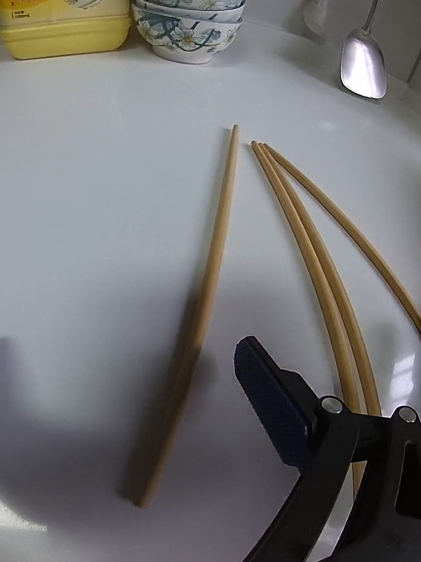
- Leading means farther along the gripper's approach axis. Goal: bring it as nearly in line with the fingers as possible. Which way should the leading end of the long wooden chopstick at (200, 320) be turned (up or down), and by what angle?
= turn it 42° down
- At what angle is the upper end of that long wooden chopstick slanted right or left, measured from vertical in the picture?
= 14° right
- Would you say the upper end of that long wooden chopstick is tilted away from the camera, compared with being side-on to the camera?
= yep
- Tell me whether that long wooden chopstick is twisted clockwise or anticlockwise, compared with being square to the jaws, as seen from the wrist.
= clockwise
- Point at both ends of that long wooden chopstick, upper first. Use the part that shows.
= (235, 125) and (138, 506)
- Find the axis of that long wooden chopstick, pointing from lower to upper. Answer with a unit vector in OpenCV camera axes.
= x=0.18, y=-0.84, z=0.51
